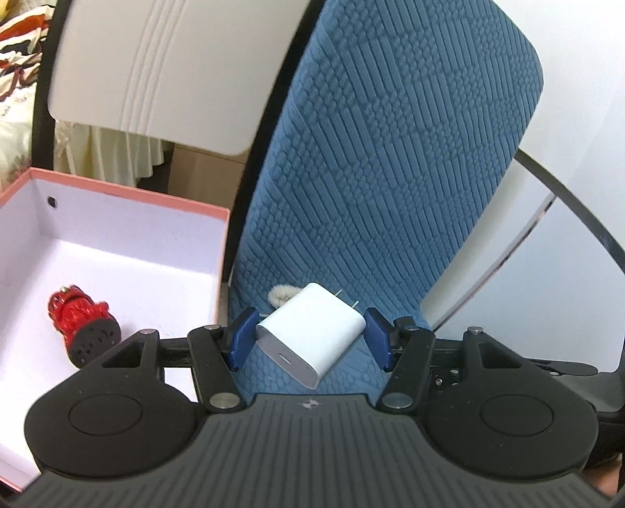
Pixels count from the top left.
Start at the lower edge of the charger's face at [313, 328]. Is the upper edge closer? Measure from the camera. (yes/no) no
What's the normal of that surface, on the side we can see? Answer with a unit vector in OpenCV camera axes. (0.19, -0.66, -0.73)
